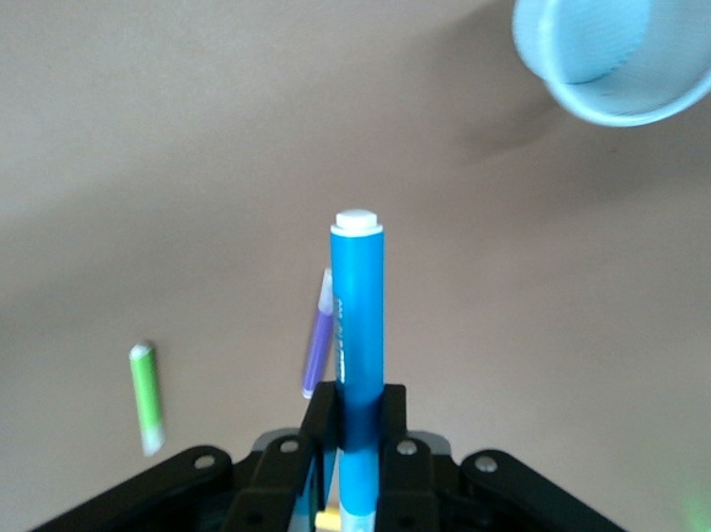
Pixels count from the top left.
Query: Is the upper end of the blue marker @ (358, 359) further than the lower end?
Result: No
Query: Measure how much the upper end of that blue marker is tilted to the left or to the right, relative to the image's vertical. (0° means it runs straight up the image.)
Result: Left by 1 degree
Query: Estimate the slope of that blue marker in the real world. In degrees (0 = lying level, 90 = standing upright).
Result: 14 degrees
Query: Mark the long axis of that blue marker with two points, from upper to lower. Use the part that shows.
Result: (355, 210) and (362, 531)
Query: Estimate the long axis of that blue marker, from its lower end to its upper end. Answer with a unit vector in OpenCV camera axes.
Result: (-0.02, -0.96, -0.26)
